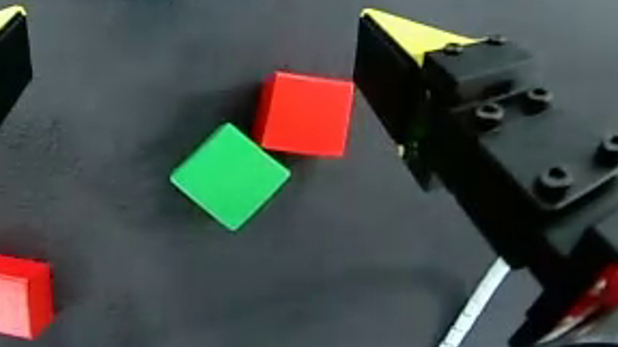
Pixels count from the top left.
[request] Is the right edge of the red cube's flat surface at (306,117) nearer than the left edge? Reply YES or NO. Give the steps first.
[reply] Normal (right, down, forward): (0.26, 0.10, -0.96)
Result: NO
